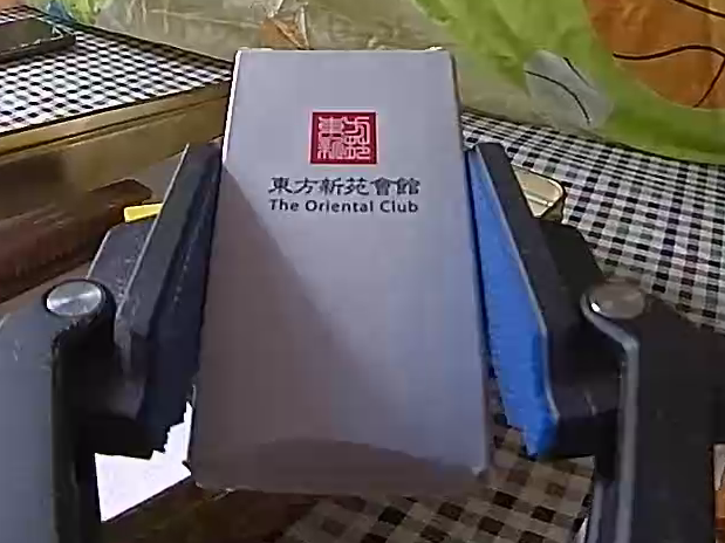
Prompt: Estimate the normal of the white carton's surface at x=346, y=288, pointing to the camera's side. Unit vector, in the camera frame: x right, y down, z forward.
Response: [0.02, -0.39, -0.92]

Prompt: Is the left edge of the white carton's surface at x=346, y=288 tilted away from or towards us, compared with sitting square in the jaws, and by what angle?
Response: 1° away from us.

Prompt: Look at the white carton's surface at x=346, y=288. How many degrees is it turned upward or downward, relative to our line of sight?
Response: 22° upward.

